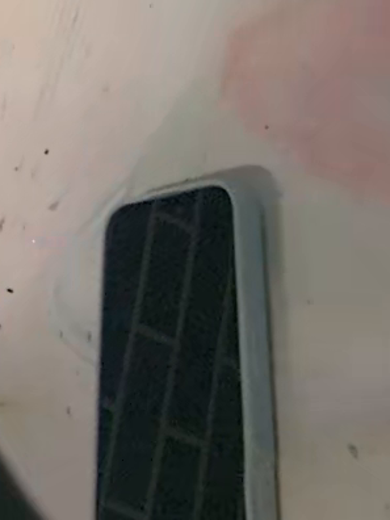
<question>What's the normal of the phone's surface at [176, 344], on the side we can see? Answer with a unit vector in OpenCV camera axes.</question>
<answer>[-0.70, -0.30, -0.64]</answer>
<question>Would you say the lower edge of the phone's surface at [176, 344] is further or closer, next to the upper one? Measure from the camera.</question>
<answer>closer</answer>
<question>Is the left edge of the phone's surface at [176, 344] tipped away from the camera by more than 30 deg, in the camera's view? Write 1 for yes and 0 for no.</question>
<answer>1</answer>
